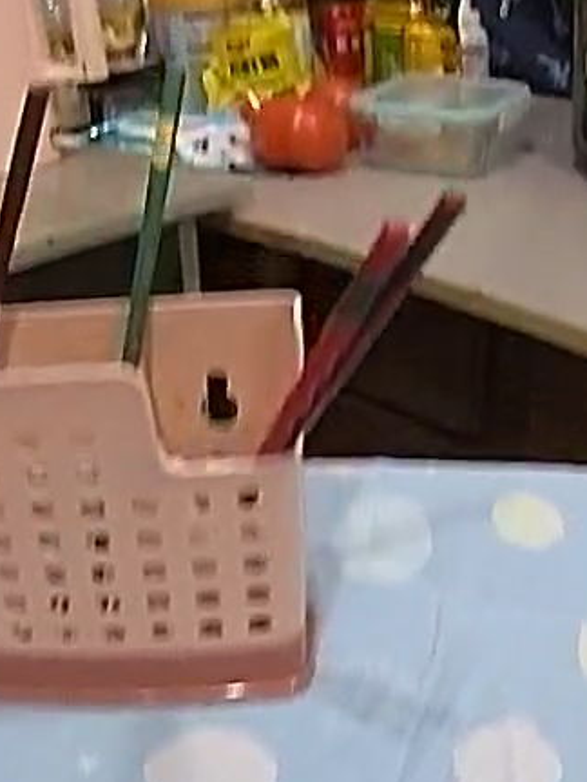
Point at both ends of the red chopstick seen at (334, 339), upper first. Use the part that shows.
(400, 219) and (266, 458)
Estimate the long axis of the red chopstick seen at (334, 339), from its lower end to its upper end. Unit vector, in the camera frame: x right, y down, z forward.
x=0.34, y=-0.61, z=-0.72
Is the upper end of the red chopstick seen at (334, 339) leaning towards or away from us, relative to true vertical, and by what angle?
24 degrees towards
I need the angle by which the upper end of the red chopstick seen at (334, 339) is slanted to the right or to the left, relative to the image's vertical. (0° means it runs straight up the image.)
29 degrees right
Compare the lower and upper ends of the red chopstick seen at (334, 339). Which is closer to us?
upper
